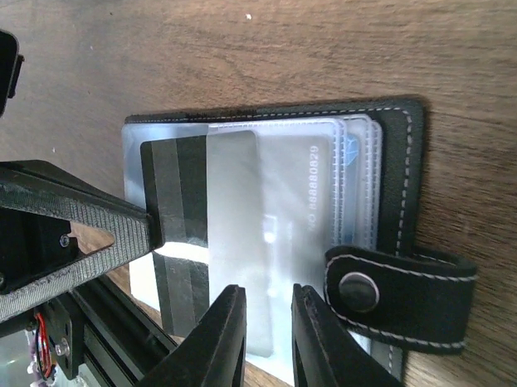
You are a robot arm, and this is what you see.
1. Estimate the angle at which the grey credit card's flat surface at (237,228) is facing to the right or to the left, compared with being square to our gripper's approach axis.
29 degrees left
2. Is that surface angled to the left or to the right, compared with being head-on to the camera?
Left
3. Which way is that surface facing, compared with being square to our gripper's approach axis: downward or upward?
Up
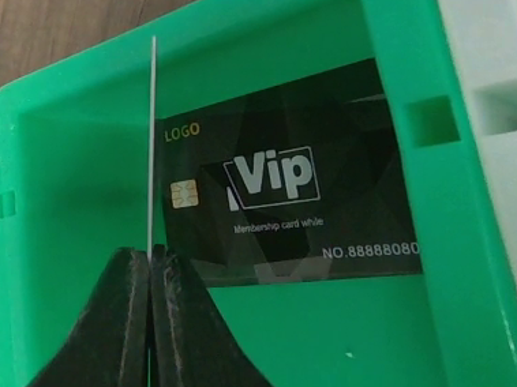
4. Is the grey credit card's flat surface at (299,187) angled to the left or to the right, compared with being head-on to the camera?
Left
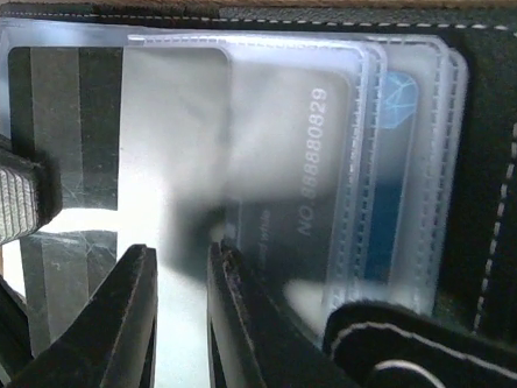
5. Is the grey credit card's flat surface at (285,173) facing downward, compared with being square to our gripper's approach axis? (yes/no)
No
